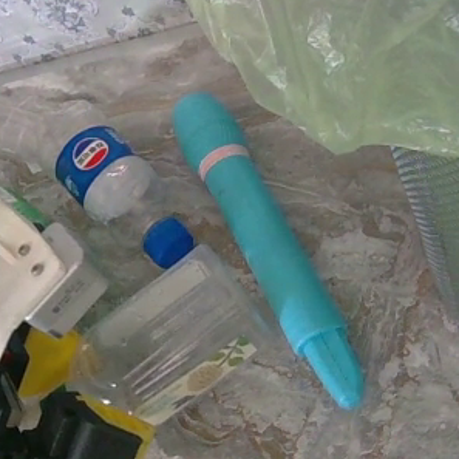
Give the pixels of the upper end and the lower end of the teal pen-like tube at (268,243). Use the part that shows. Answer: (186,96) and (357,404)
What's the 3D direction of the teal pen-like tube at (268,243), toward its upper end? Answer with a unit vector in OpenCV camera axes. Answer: x=-0.39, y=-0.76, z=0.51
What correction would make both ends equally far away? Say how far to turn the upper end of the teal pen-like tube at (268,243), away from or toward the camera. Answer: turn it 30° toward the camera
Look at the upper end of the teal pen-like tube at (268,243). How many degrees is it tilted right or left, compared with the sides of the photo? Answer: 29° left
